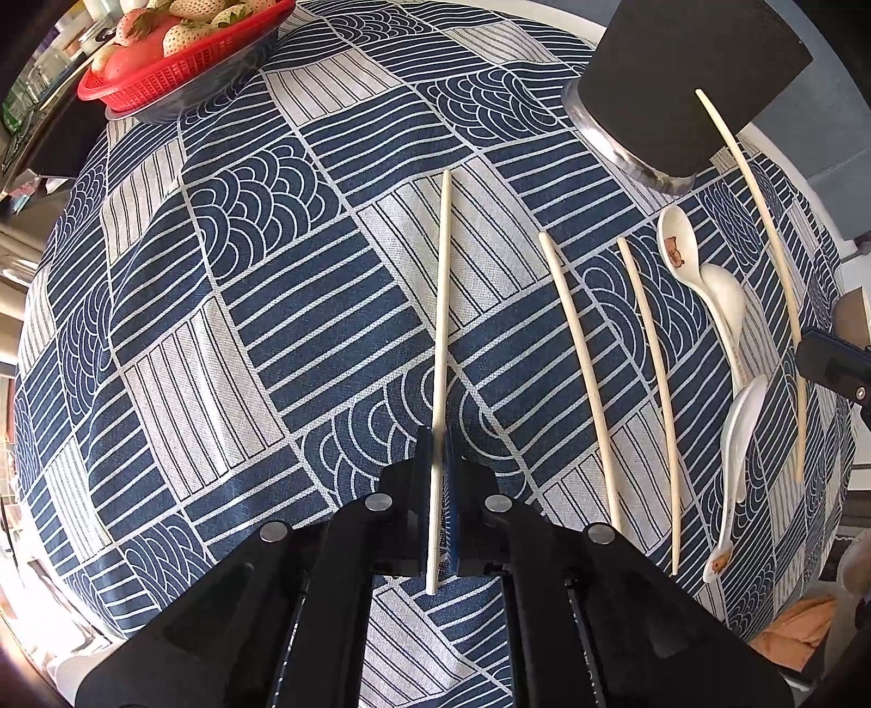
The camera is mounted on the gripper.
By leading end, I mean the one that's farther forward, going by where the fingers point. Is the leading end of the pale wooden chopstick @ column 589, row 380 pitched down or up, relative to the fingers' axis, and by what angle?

Up by 67 degrees.

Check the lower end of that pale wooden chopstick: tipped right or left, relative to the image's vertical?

Right.

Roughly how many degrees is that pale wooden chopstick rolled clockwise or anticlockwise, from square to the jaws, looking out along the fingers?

Anticlockwise by 16 degrees.

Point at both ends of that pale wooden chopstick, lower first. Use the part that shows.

column 617, row 532 and column 541, row 232

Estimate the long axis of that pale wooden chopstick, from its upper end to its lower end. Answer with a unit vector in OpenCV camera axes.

x=0.25, y=0.96, z=-0.13

